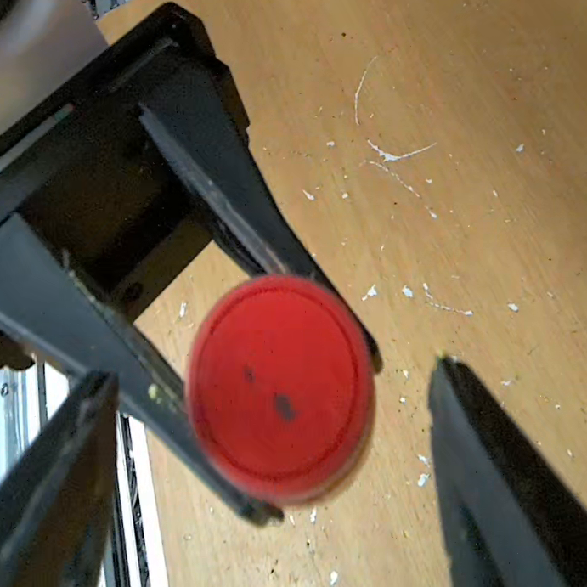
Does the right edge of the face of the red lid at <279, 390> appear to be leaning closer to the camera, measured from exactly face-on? yes
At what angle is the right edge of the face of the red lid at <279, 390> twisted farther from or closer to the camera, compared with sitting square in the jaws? 12° closer
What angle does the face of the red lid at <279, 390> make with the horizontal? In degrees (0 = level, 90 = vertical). 13°
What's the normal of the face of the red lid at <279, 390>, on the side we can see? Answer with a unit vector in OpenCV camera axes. x=-0.15, y=-0.08, z=-0.99
